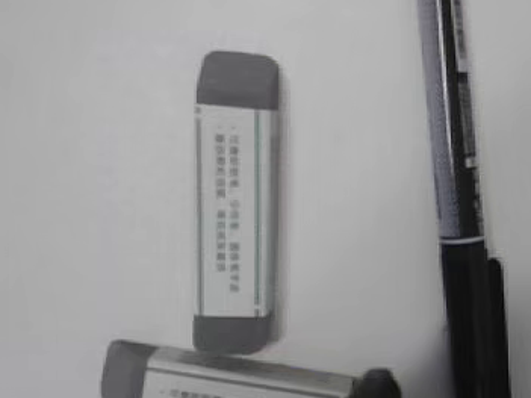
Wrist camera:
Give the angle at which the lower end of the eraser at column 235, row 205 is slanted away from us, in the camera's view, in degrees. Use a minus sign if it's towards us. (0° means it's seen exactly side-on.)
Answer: 6
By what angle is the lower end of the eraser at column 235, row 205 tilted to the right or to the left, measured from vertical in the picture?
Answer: left by 1 deg
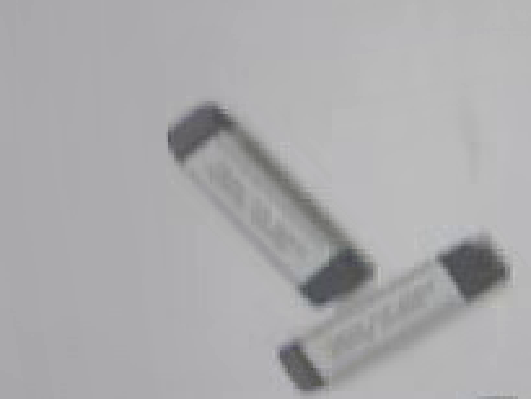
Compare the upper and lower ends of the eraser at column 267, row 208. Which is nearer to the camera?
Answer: lower
